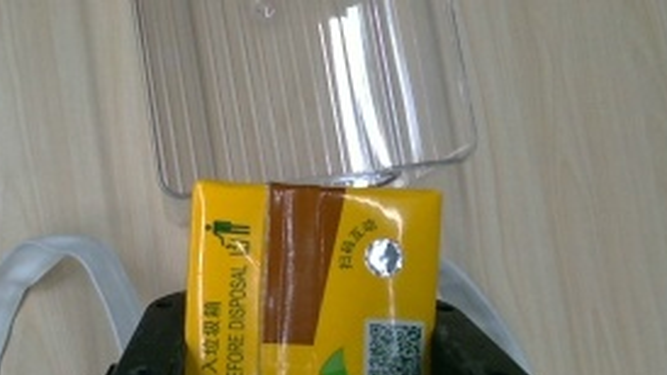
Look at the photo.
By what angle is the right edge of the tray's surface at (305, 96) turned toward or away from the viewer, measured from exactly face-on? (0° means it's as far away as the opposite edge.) away by 13°
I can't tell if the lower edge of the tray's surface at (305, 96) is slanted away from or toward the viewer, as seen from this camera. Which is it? toward
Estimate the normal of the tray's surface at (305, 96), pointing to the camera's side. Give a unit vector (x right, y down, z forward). (0.26, -0.25, -0.93)
